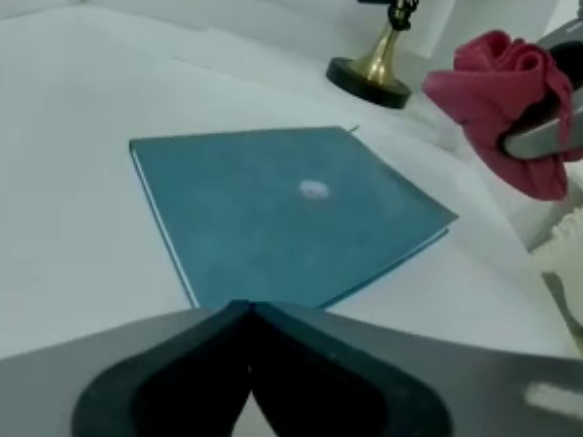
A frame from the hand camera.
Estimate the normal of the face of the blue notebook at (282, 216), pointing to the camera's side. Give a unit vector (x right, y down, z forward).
x=0.34, y=-0.68, z=-0.65
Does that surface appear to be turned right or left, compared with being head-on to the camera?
Right
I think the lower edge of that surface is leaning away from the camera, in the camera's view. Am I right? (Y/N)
N
